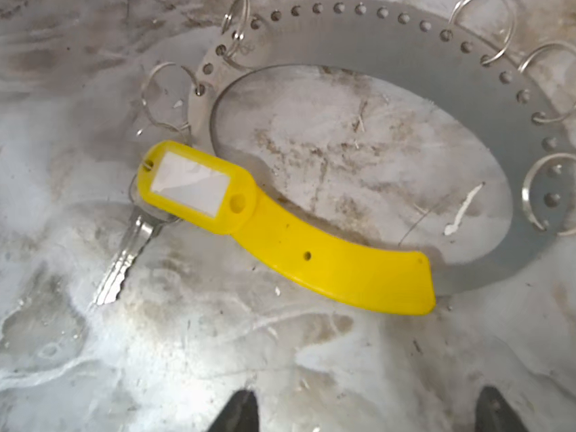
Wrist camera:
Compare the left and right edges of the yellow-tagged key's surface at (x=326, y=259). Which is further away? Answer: The left edge.
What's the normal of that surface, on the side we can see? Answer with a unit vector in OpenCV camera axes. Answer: x=-0.33, y=-0.19, z=-0.93
